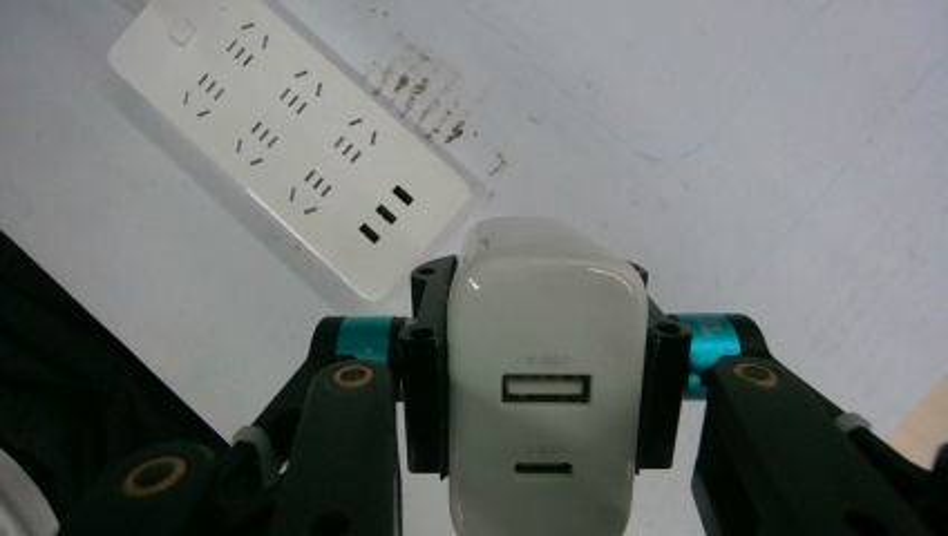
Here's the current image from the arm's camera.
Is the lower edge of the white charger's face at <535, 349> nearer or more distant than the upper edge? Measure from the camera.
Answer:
More distant.
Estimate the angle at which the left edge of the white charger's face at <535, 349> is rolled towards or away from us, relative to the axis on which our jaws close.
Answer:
Away by 2°.
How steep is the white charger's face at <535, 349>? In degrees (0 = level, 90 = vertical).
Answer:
14°.
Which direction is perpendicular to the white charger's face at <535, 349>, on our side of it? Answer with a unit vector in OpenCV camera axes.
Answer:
[-0.03, 0.22, -0.97]
